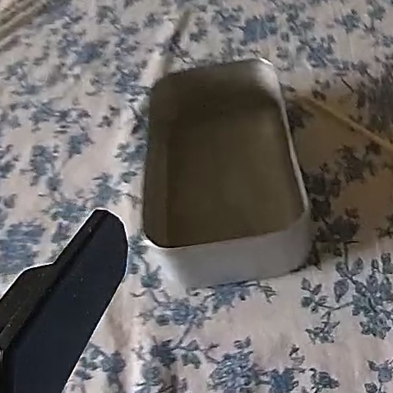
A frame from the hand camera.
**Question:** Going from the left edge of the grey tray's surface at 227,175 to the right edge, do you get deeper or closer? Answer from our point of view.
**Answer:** closer

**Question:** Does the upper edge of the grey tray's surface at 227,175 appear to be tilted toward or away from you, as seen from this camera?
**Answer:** away from me

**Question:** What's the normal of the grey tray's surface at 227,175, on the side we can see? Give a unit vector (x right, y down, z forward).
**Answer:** (-0.23, -0.61, -0.76)

